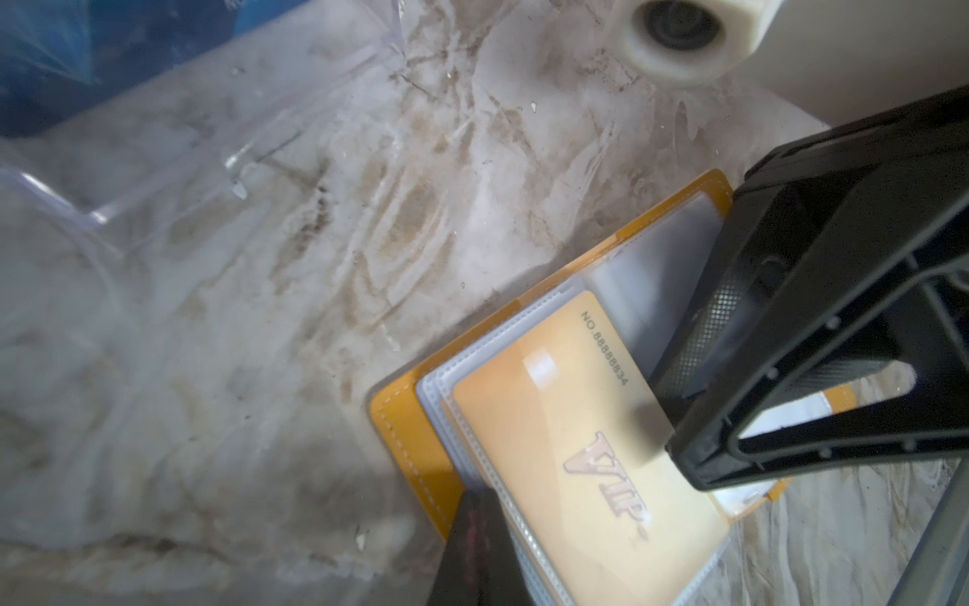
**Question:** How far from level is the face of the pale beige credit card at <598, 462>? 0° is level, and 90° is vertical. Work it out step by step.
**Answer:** Normal (right, down, forward): [0.25, -0.21, -0.95]
Up: [0.39, -0.23, -0.89]
Result: 9°

